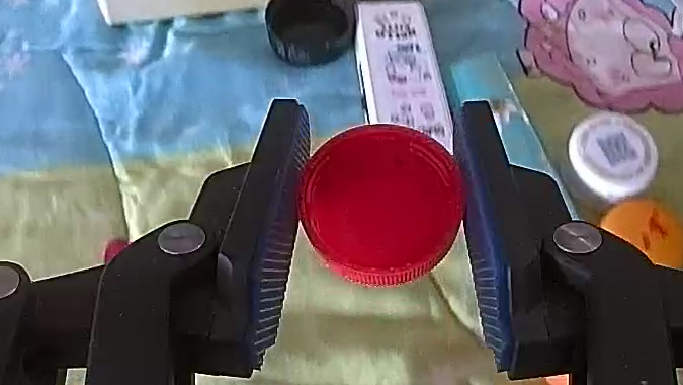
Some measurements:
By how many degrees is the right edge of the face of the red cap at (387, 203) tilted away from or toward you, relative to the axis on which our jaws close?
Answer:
toward me by 3°
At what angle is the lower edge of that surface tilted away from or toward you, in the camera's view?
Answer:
toward me by 2°
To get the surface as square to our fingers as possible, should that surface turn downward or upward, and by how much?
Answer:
turn it downward by 40°
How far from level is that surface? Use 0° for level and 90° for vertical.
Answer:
26°
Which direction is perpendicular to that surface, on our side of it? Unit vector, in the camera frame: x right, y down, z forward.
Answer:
x=-0.11, y=-0.06, z=-0.99
